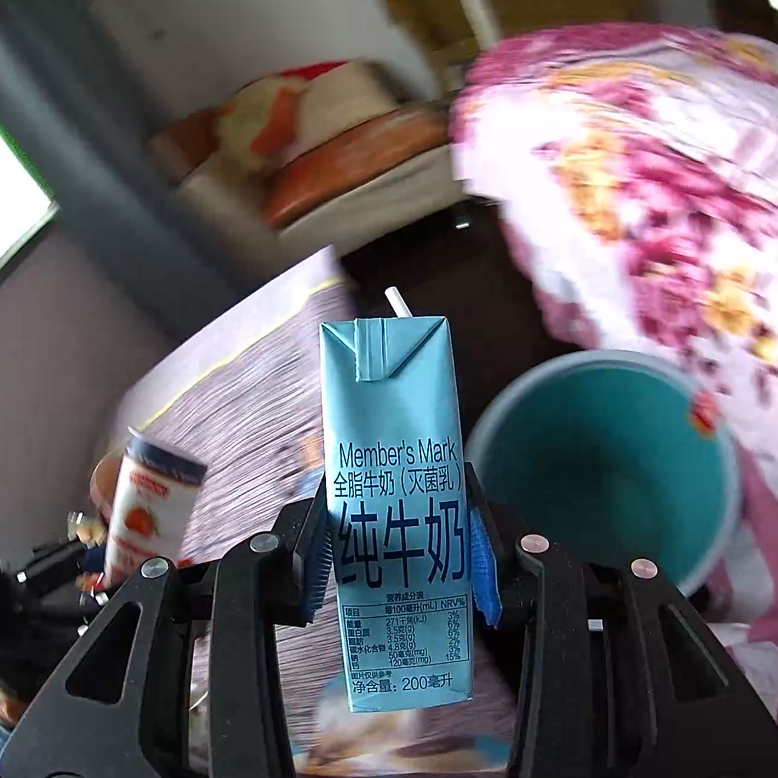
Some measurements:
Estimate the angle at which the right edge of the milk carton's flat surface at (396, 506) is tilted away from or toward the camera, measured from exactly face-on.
1 degree away

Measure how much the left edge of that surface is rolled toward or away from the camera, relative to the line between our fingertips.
2 degrees toward

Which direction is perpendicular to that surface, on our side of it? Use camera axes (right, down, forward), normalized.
[0.00, -0.21, -0.98]

